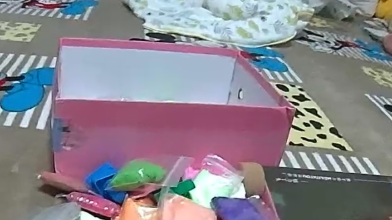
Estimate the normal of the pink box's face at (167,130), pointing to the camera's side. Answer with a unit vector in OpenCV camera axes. (0.26, 0.44, -0.86)
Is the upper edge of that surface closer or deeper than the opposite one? Closer
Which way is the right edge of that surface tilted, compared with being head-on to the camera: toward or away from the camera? Away from the camera
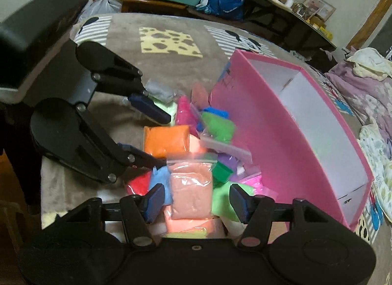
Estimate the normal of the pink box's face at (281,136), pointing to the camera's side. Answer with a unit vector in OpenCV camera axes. (-0.85, 0.14, -0.50)
